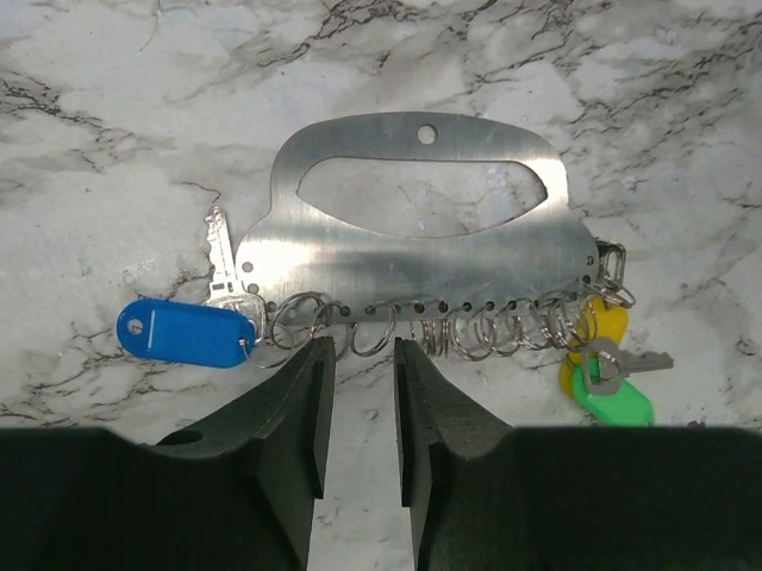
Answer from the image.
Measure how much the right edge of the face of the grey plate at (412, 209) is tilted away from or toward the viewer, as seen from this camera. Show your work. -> Normal (right, down, forward): (0.18, 0.03, -0.98)
Result: 14° away from the viewer.
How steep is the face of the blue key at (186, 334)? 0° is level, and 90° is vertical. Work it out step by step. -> Normal (right, down, forward): (0.15, 0.00, -0.99)
Up: (0.19, 0.04, -0.98)
Result: 3°.
